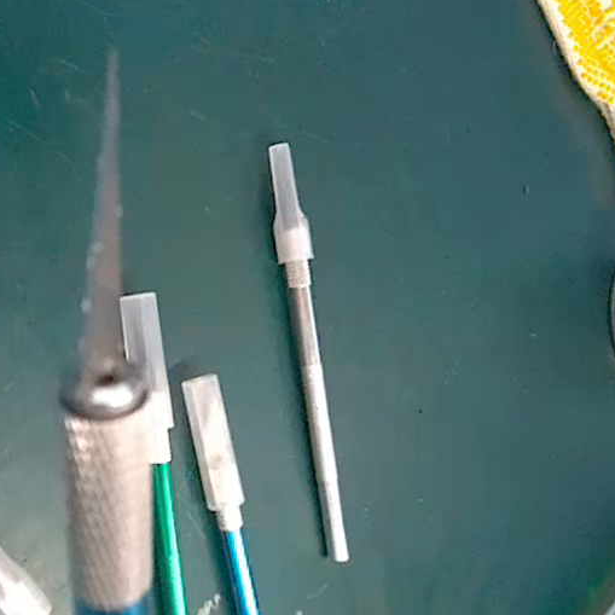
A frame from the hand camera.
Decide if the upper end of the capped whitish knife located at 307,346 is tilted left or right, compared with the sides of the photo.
Left.
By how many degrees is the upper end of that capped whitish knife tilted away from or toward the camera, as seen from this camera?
8° toward.
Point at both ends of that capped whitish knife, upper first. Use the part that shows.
278,143 and 338,563
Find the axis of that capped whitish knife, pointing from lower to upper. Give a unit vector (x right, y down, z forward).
[-0.14, -0.99, -0.09]
